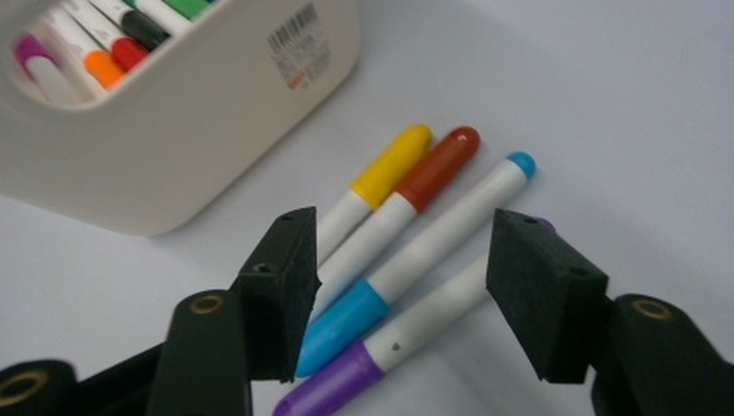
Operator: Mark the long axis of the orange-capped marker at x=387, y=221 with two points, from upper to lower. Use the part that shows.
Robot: x=474, y=130 and x=301, y=311
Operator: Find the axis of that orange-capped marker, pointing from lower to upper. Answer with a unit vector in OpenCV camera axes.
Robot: x=0.69, y=-0.71, z=0.14
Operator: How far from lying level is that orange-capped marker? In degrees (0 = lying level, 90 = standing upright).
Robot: 0 degrees
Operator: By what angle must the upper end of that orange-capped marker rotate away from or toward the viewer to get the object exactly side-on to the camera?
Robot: Turn it 10 degrees toward the viewer
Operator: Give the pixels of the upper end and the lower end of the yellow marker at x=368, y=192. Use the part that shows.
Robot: x=427, y=128 and x=309, y=255
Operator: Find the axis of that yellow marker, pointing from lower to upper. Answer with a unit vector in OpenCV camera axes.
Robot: x=0.67, y=-0.73, z=0.12
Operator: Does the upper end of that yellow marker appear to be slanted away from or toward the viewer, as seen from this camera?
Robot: Away
